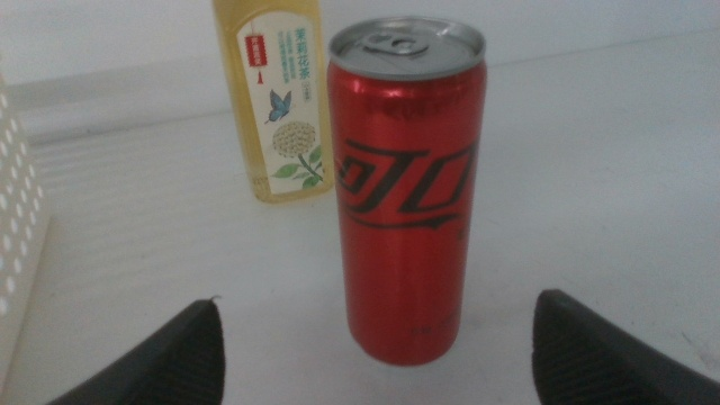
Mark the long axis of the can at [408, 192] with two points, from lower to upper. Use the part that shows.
[396, 365] and [420, 17]
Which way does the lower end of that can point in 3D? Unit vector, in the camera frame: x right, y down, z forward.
[0.00, 0.80, 0.59]
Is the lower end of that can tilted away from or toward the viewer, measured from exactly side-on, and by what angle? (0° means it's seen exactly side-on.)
40° away from the viewer
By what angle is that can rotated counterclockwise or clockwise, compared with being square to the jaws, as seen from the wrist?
2° clockwise
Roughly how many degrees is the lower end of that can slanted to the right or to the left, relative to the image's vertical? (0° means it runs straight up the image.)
4° to the left
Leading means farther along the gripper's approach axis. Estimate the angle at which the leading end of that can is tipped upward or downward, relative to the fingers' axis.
74° downward
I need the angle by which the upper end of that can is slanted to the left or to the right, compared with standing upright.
3° to the right
